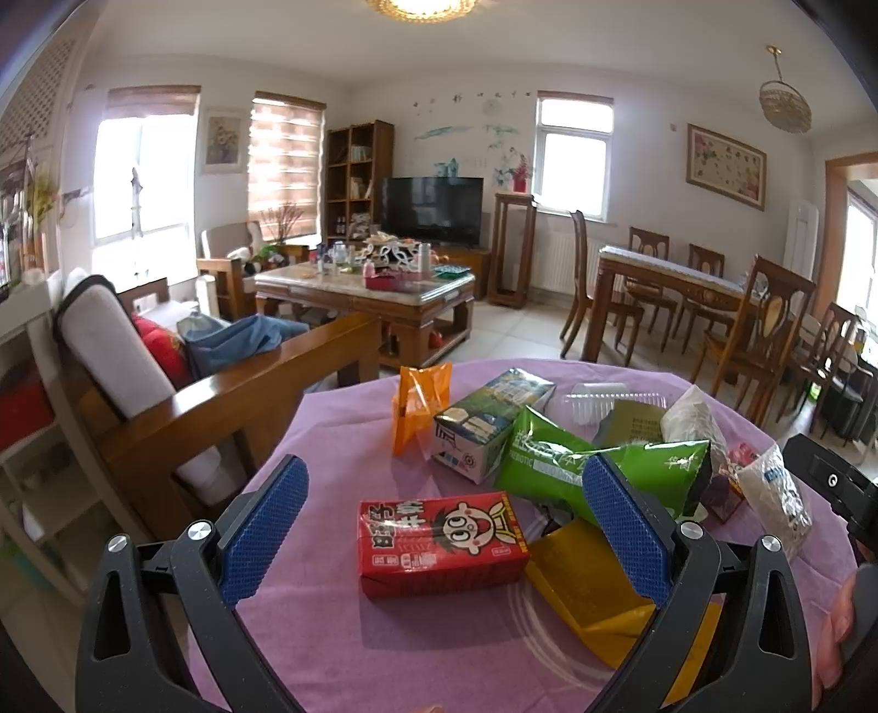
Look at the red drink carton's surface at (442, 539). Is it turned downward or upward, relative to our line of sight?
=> Up.
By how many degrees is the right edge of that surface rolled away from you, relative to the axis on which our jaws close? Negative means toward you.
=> 1
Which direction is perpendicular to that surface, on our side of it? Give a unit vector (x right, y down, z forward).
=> (0.02, -0.90, -0.43)
